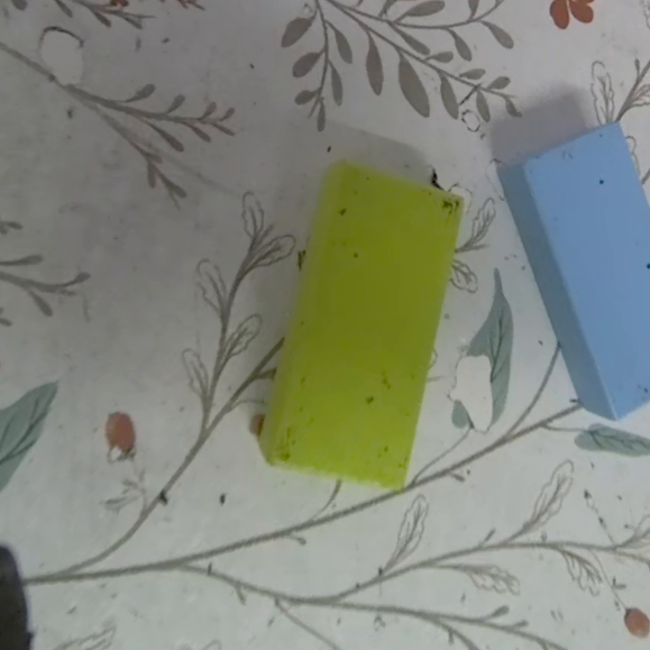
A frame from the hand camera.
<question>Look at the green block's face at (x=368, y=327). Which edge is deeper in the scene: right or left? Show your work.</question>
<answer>Normal (right, down, forward): [0.20, 0.08, -0.98]
Result: right</answer>
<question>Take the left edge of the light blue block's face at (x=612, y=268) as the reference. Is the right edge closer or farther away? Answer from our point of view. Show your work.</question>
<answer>Normal (right, down, forward): [0.18, 0.10, -0.98]
Result: farther away</answer>
